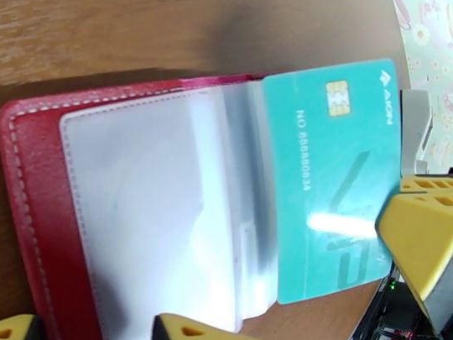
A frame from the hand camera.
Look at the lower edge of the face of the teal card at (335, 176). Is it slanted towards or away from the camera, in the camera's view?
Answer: Away
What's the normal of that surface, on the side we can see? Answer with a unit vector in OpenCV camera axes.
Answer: (-0.05, 0.21, -0.98)
